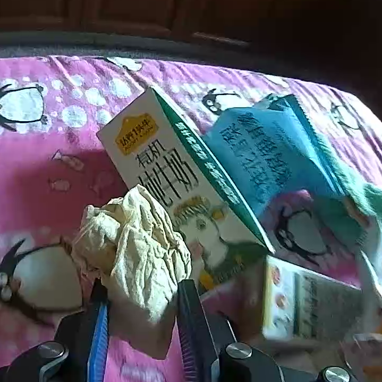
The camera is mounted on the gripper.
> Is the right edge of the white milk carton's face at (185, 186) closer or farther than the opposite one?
Closer
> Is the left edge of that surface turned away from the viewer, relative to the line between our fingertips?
Yes
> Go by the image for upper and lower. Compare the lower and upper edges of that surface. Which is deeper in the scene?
Upper
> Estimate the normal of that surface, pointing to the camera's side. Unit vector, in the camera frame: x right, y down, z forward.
x=-0.29, y=-0.17, z=-0.94
